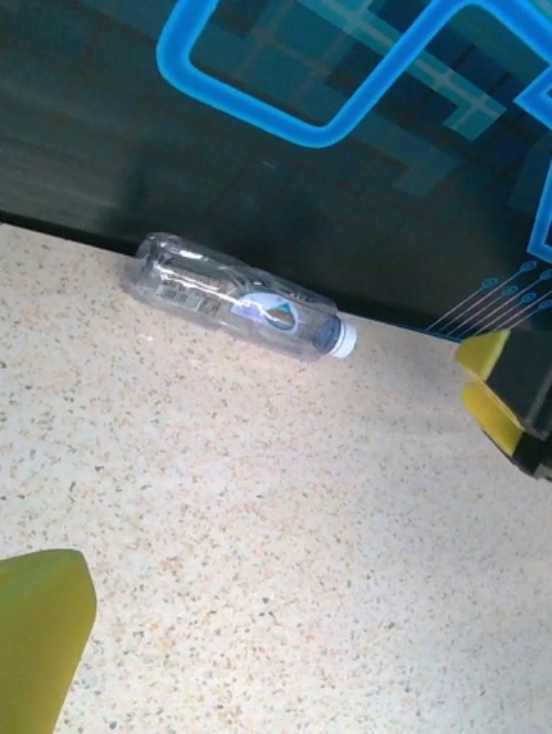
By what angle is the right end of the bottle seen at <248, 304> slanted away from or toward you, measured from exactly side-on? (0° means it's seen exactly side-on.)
Away by 27 deg

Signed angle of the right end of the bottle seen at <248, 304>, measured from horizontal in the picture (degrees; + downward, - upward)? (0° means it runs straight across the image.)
20

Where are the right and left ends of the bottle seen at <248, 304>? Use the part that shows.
<355, 344> and <133, 262>

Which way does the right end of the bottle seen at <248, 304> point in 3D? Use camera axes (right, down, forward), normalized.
[0.82, 0.25, 0.51]

